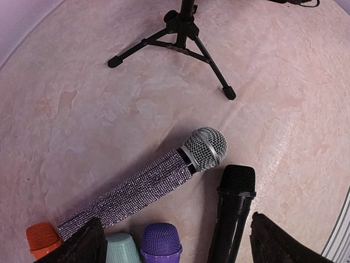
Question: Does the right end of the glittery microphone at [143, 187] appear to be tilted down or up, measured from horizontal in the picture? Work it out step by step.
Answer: Ends: right [225, 137]; left [58, 232]
Result: Up.

